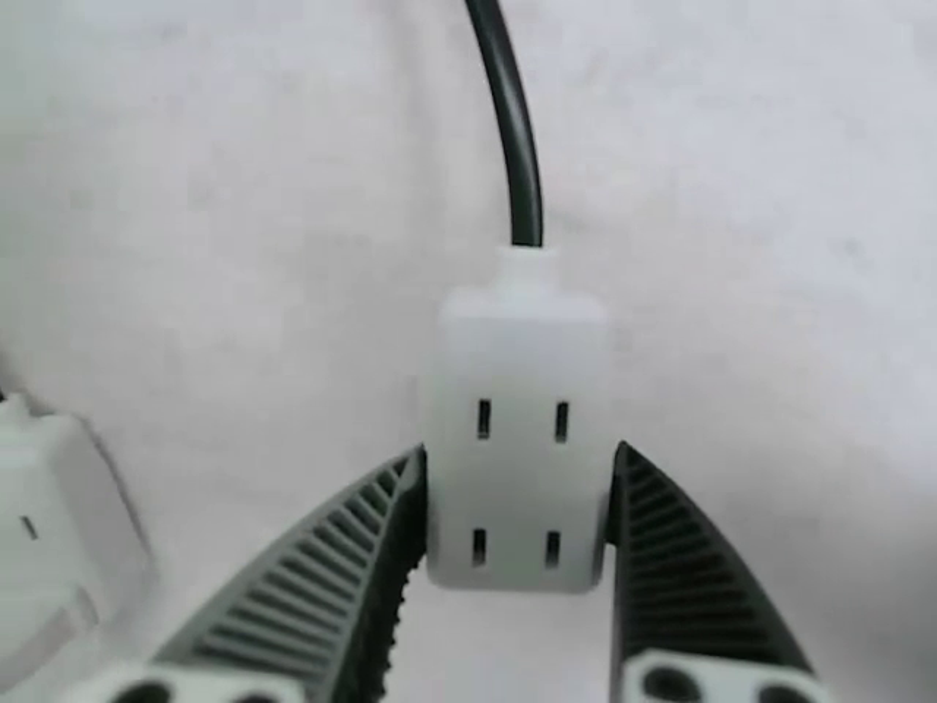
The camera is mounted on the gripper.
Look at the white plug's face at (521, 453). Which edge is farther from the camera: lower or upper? Lower
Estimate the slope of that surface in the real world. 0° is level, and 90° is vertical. 12 degrees
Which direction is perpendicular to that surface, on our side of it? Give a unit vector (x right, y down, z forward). (-0.04, 0.27, -0.96)
